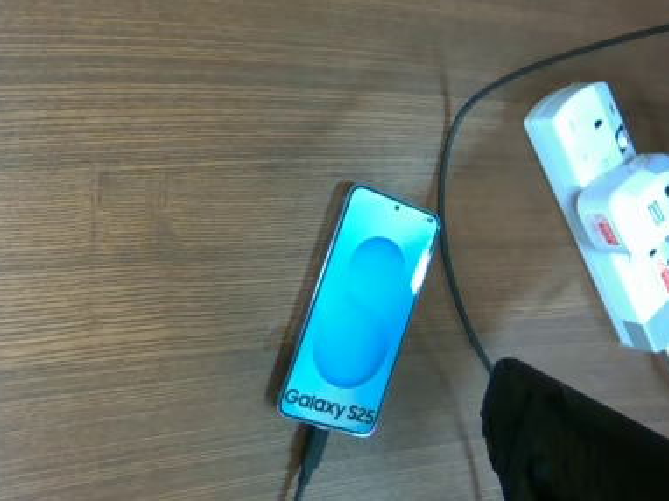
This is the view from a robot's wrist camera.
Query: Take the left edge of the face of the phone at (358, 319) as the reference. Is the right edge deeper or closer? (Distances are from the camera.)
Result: deeper
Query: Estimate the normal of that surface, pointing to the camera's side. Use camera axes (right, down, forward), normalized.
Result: x=0.47, y=0.12, z=-0.87
